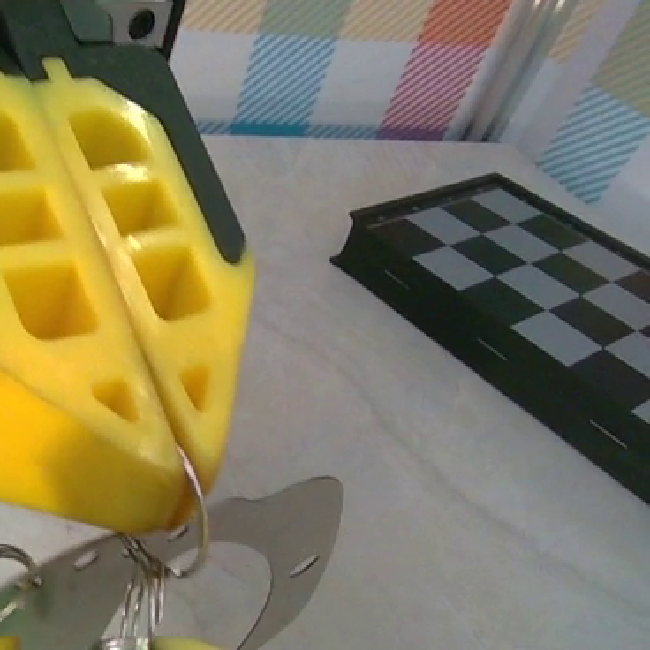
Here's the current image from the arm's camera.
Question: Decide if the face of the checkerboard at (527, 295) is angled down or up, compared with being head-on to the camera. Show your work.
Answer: Normal (right, down, forward): x=0.32, y=-0.76, z=-0.56
Result: up

